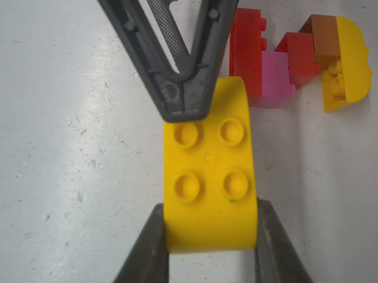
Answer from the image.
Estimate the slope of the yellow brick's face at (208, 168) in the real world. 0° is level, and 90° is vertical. 2 deg
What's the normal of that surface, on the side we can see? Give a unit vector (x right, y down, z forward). x=0.03, y=-0.06, z=-1.00
